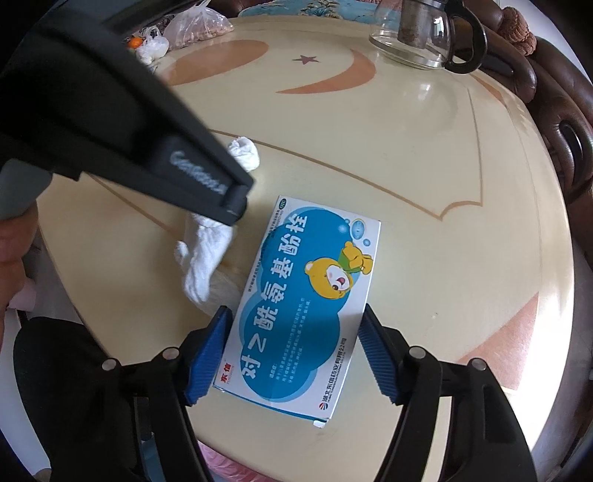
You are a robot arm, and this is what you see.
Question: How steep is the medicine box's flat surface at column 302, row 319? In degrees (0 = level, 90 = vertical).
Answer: 2 degrees.

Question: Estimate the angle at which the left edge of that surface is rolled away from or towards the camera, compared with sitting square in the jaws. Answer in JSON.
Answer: {"direction": "away", "degrees": 2}

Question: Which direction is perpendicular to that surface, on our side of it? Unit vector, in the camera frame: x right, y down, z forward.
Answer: (-0.01, -0.40, -0.91)

